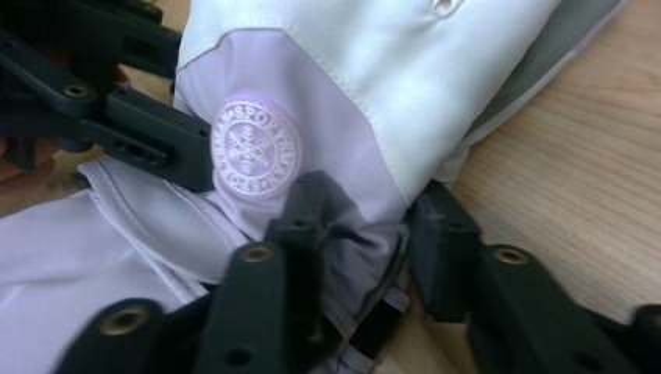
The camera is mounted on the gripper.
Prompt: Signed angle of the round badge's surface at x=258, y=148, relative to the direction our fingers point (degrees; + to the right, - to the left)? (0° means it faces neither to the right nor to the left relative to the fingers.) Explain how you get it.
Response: Normal (right, down, forward): [-0.03, 0.39, -0.92]
Fingers: [-0.01, -0.31, 0.95]
Result: -2

